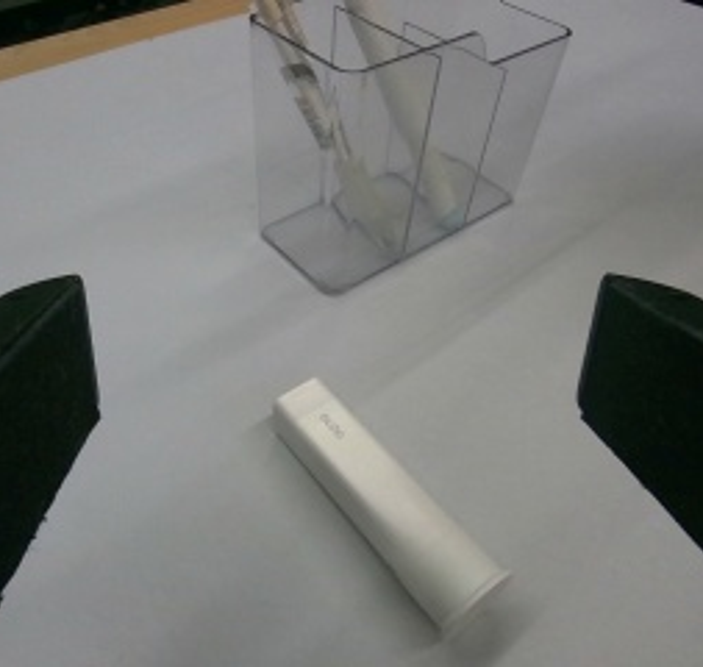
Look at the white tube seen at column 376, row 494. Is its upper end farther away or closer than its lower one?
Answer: Farther away.
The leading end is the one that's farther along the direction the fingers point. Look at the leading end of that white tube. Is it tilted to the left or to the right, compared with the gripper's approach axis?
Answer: Left.
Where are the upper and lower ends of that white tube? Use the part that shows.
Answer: column 287, row 391 and column 477, row 609
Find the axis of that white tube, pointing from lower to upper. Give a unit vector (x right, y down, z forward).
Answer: [-0.62, -0.60, 0.51]
